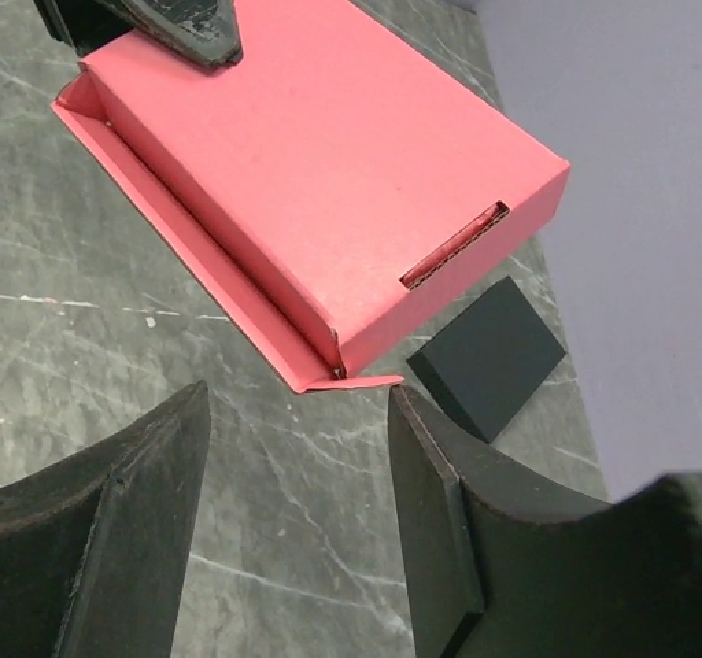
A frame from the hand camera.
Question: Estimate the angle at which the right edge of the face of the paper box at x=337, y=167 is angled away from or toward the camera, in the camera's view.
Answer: Toward by 4 degrees

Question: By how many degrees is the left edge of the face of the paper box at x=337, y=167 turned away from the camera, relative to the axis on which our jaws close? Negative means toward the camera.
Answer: 4

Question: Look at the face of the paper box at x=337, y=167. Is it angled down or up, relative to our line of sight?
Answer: Up

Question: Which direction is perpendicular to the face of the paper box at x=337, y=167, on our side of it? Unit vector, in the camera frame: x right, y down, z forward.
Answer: (-0.03, -0.41, -0.91)

